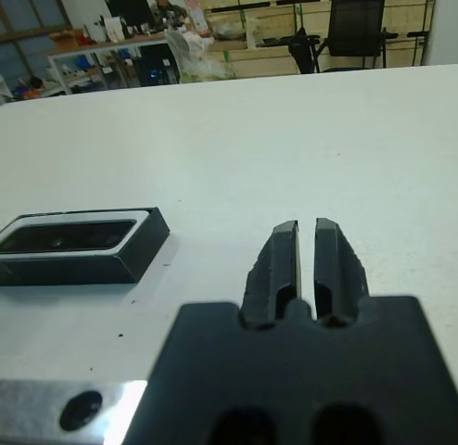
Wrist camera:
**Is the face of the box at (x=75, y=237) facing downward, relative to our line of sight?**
nope

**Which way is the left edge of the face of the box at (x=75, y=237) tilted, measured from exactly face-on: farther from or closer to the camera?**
farther

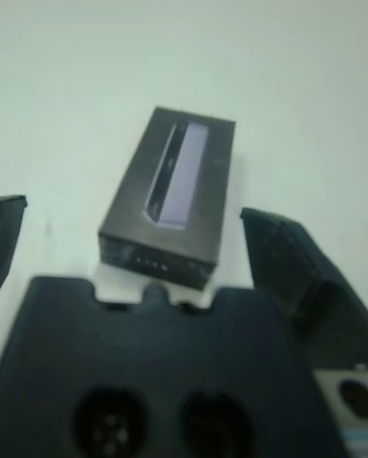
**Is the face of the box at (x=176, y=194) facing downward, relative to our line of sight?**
nope

